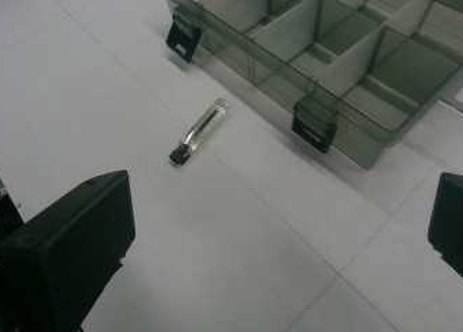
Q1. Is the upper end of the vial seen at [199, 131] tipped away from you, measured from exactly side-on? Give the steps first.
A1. Ends: upper [225, 100]; lower [173, 162]
Axis, lower to upper (right, down, forward): (0.55, -0.76, 0.36)
Result: Yes

